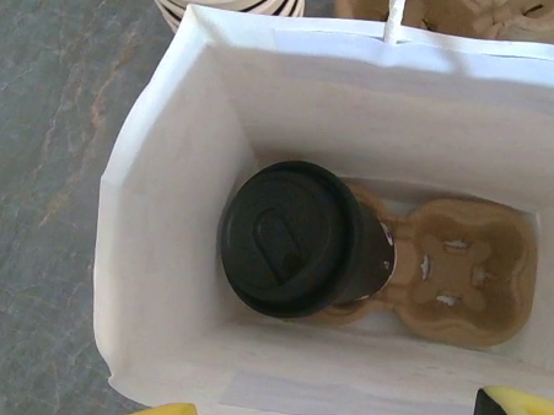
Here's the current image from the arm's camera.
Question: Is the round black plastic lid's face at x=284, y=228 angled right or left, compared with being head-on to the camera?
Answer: left

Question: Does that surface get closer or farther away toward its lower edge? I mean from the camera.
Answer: closer

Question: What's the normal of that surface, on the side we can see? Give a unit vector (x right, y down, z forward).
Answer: [-0.45, -0.18, -0.87]

